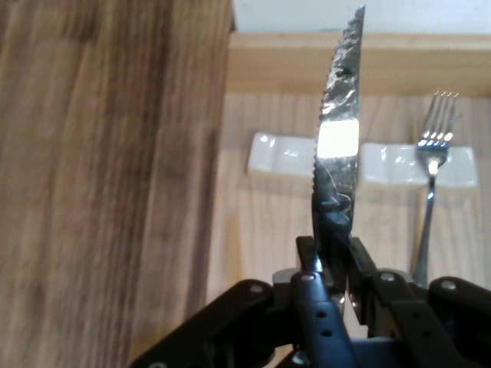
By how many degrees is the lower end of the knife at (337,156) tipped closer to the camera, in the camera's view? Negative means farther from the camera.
-4
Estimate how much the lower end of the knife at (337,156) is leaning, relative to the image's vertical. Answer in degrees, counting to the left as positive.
4
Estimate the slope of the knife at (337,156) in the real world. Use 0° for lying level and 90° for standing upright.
23 degrees
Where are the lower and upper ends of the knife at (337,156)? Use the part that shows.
(327,298) and (349,6)
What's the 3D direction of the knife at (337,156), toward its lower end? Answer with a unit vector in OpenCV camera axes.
(-0.05, 0.99, 0.14)
